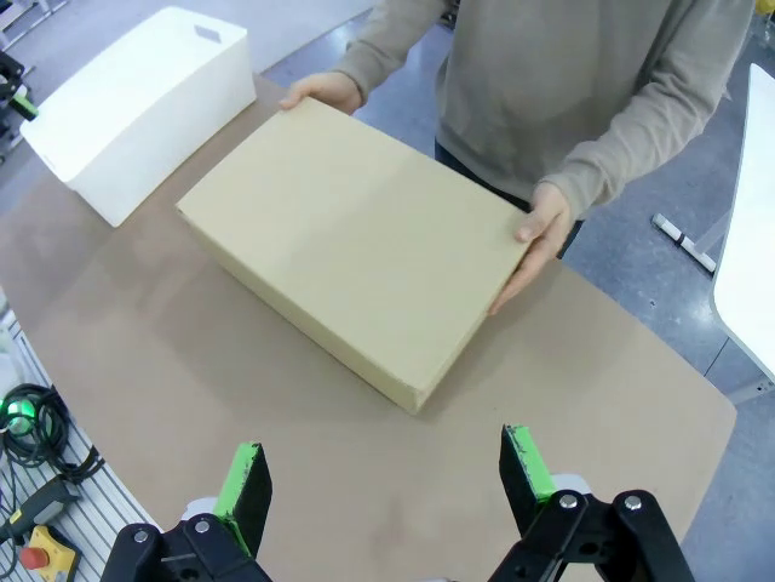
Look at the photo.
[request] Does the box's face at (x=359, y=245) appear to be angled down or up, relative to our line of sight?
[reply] Up.
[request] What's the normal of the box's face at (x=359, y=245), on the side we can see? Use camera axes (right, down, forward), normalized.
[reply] (0.01, -0.39, -0.92)
